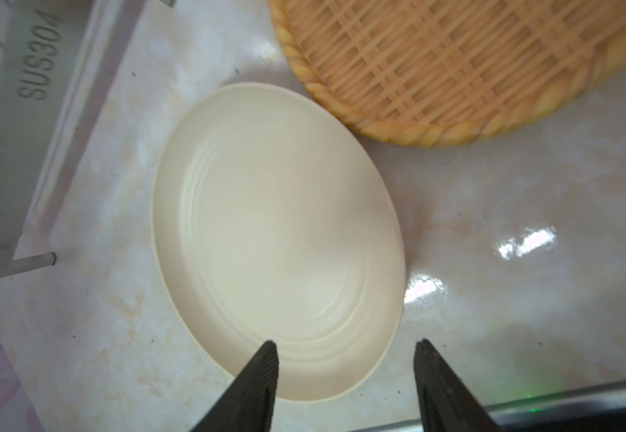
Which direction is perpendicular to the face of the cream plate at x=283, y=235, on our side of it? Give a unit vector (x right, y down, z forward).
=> x=-0.48, y=0.19, z=-0.86
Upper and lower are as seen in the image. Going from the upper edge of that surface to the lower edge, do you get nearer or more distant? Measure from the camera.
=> more distant
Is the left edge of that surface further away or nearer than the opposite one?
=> further away
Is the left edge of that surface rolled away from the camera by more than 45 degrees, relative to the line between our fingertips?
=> no
